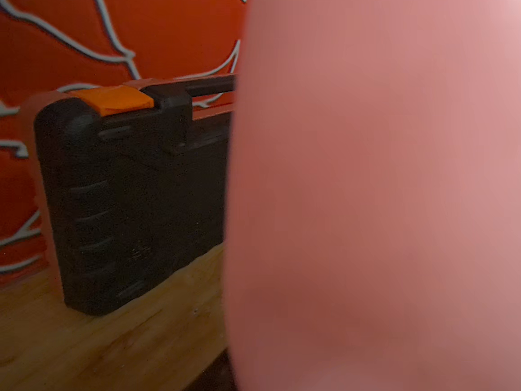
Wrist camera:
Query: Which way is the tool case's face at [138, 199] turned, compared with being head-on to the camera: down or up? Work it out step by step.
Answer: Normal (right, down, forward): (0.70, 0.43, -0.57)
Result: Down
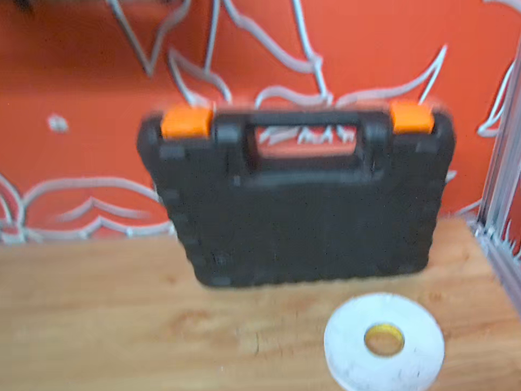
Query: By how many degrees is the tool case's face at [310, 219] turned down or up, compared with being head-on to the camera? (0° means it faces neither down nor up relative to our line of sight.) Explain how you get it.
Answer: Normal (right, down, forward): (-0.08, 0.63, -0.77)
Result: 42° down
